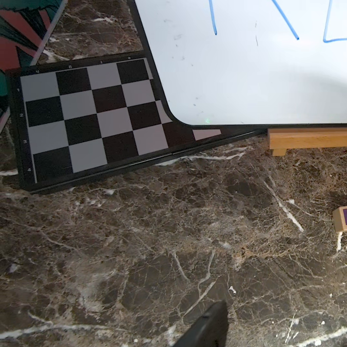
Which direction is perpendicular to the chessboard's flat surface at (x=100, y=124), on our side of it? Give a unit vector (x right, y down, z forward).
(-0.30, -0.34, -0.89)
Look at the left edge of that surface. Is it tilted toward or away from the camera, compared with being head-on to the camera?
Away.
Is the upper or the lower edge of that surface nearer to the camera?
The lower edge.
